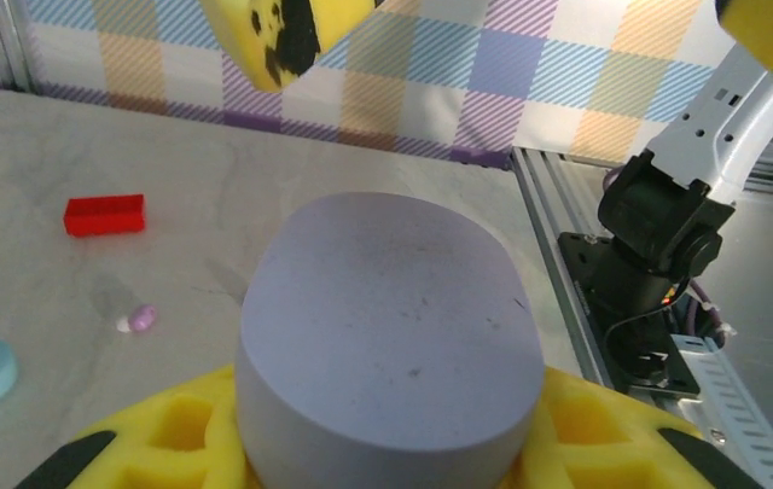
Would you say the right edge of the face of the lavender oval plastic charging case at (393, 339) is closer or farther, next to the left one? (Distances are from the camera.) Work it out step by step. Normal (right, down, forward): [0.15, -0.77, -0.62]
Result: farther
